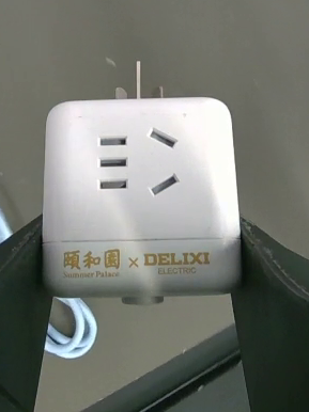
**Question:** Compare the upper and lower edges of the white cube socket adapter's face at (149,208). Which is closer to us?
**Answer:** The lower edge.

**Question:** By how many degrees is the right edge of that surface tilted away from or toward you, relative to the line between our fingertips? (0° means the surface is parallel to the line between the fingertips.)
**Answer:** 0°.

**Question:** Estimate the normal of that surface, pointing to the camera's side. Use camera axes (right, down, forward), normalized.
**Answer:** [0.02, -0.18, -0.98]

